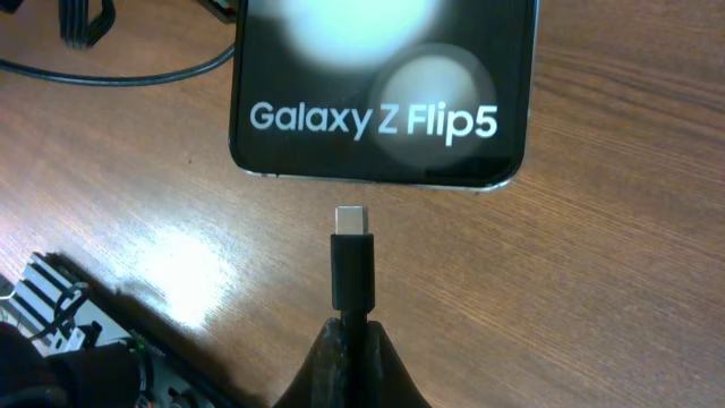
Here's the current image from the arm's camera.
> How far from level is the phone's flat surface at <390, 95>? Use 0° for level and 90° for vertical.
12°
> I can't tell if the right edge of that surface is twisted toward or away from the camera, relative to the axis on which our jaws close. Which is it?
toward the camera
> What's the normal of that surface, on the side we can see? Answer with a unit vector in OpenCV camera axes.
x=-0.19, y=-0.03, z=-0.98
